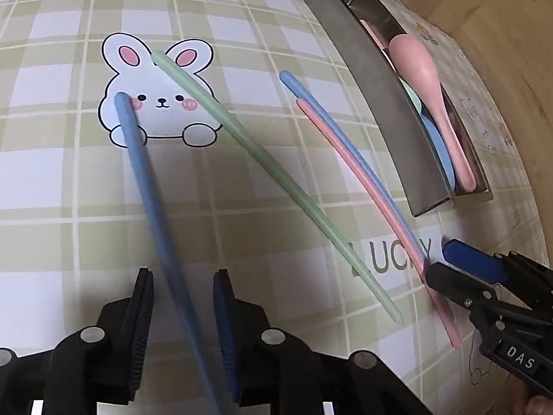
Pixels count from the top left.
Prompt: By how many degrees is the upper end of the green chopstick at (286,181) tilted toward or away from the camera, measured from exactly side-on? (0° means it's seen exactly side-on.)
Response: 2° toward

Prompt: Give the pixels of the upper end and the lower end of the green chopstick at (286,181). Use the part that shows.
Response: (152,52) and (401,323)

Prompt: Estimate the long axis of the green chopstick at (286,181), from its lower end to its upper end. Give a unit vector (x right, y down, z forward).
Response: x=-0.68, y=-0.73, z=-0.06

